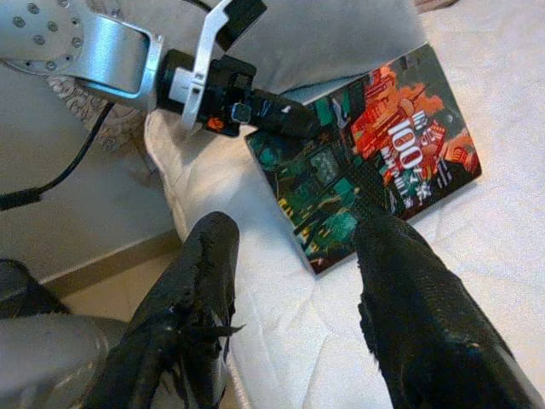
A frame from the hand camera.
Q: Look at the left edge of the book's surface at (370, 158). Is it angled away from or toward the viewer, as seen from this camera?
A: toward
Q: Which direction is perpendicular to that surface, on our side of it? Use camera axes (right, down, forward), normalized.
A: x=0.15, y=0.11, z=-0.98
